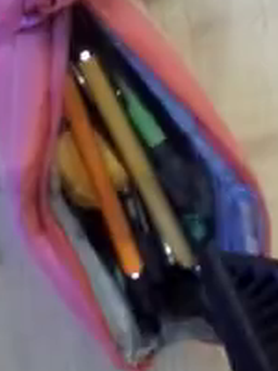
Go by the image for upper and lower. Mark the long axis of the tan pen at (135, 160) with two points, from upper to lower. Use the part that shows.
(81, 51) and (189, 269)
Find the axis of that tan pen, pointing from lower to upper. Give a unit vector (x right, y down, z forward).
[-0.43, -0.88, -0.20]
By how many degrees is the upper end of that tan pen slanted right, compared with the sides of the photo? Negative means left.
-26
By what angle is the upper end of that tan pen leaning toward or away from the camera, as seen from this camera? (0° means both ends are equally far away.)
10° toward
